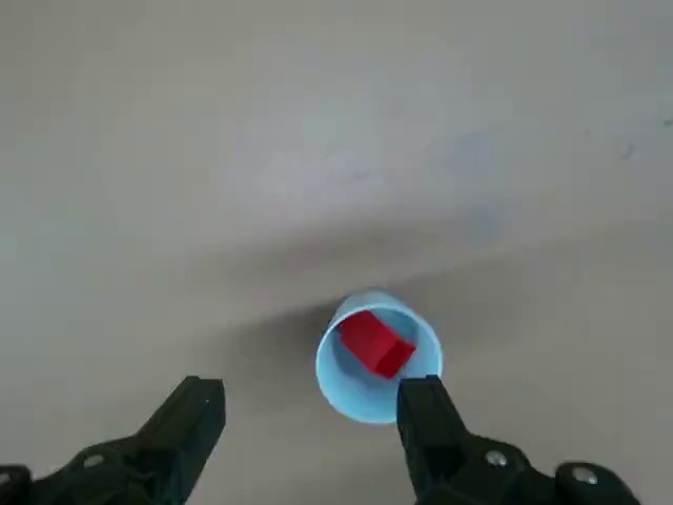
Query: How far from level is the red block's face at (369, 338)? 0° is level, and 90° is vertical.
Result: 40 degrees.
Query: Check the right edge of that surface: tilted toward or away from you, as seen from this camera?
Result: Toward me.
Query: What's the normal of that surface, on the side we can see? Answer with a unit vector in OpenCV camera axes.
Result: x=-0.53, y=-0.26, z=-0.81
